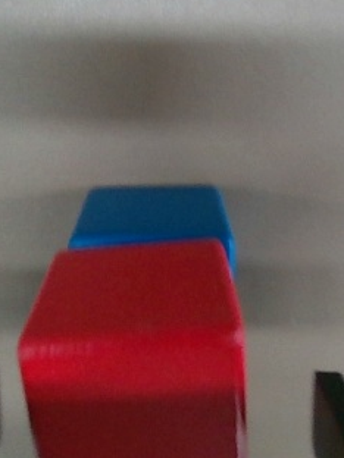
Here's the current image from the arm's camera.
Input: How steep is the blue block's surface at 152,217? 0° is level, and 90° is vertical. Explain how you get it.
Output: Normal (right, down, forward): [0.00, -0.91, -0.41]
Up: [0.02, 0.39, -0.92]
Result: 88 degrees
